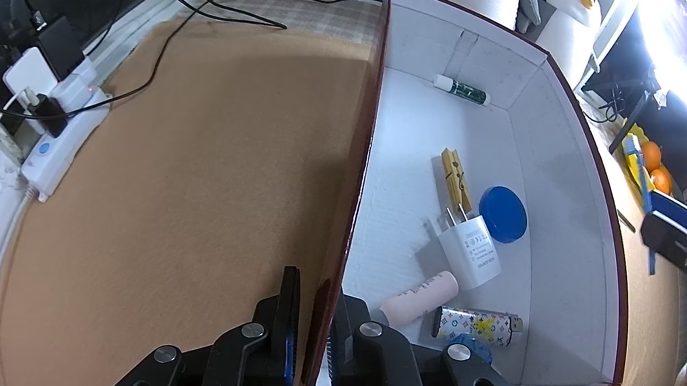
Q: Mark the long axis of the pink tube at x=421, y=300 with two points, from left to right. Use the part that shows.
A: x=385, y=319 and x=455, y=278
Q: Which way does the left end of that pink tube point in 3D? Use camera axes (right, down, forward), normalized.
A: x=-0.89, y=0.35, z=-0.29
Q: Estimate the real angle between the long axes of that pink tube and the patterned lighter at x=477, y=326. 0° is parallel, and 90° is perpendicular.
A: 41 degrees.
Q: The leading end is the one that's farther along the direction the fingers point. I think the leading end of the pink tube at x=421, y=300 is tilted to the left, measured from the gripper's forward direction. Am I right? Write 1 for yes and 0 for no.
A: 0
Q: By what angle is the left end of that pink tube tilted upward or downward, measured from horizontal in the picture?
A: Downward by 30 degrees.
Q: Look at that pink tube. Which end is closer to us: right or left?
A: The left end.
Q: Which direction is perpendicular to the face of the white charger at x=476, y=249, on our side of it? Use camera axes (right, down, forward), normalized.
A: x=0.15, y=-0.45, z=-0.88
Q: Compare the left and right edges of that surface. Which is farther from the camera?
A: The right edge.
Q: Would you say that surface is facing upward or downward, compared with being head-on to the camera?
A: Upward.
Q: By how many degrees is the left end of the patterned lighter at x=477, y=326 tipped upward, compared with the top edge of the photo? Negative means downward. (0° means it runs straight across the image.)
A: 10
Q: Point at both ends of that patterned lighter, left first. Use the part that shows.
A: x=433, y=318 and x=522, y=333
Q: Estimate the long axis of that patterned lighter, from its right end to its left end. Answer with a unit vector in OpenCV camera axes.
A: x=-0.96, y=-0.29, z=-0.02
